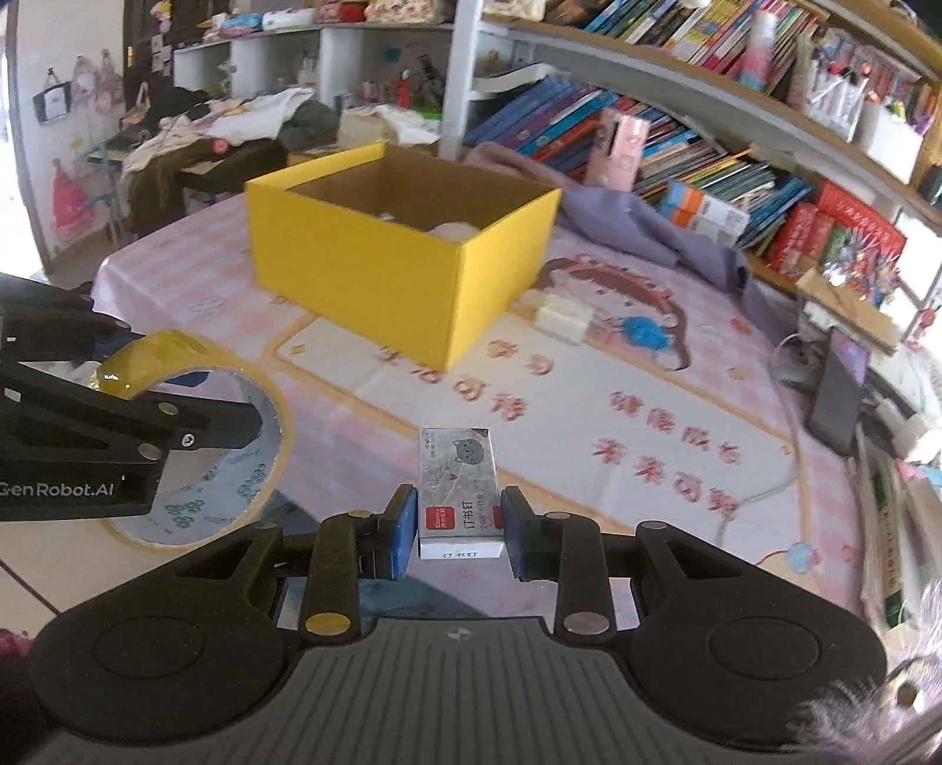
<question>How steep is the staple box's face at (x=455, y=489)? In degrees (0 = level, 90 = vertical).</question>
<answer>8 degrees</answer>
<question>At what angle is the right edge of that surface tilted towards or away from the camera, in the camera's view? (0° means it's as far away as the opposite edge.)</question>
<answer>2 degrees away from the camera</answer>
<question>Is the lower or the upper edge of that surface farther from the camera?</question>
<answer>The upper edge</answer>
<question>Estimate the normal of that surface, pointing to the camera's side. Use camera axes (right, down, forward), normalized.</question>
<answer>[0.05, -0.79, -0.61]</answer>
